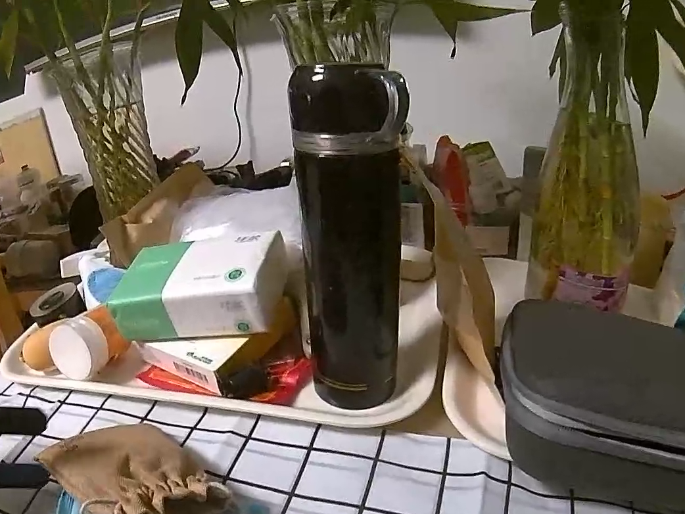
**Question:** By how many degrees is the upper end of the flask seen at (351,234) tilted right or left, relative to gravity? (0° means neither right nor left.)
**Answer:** right by 1°

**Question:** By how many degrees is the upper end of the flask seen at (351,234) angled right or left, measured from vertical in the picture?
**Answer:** left by 3°

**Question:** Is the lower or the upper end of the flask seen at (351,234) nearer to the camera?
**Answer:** upper

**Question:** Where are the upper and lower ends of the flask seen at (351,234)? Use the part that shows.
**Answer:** (338,63) and (356,409)

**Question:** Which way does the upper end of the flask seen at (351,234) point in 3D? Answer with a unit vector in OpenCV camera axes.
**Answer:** (-0.04, -0.91, -0.42)

